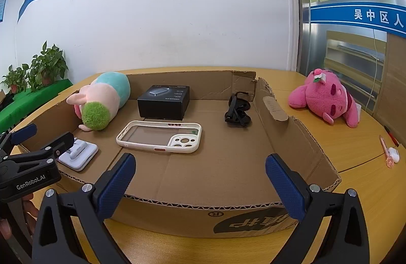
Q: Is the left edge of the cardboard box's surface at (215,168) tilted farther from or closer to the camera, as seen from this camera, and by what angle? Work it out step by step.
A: Normal (right, down, forward): [-0.01, -0.81, -0.58]
Result: 3° closer to the camera.
